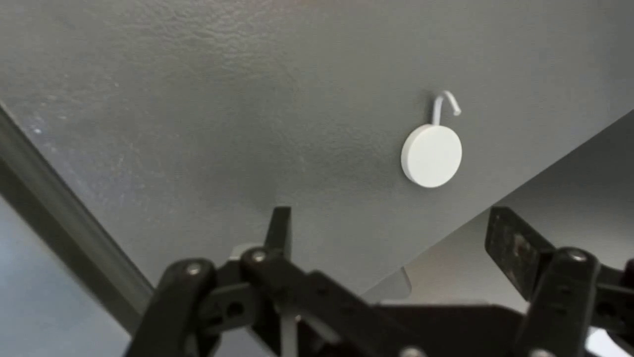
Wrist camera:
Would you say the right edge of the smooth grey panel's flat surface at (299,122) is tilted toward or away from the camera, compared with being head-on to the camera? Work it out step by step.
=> Normal (right, down, forward): [0.30, 0.26, -0.92]
Result: away from the camera
